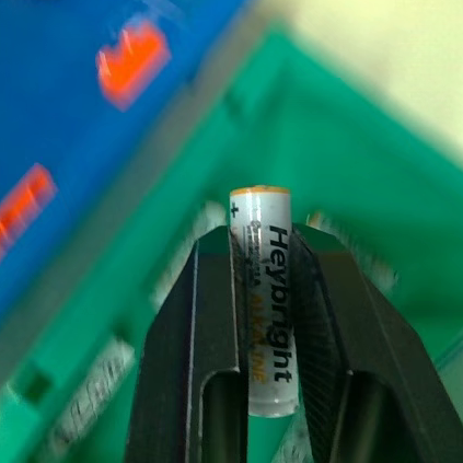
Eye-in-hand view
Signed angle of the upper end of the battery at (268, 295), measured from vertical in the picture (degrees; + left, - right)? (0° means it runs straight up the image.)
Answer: 4
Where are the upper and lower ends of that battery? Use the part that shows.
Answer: (259, 186) and (277, 416)
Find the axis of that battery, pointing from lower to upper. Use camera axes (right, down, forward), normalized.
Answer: [-0.06, -0.99, 0.16]
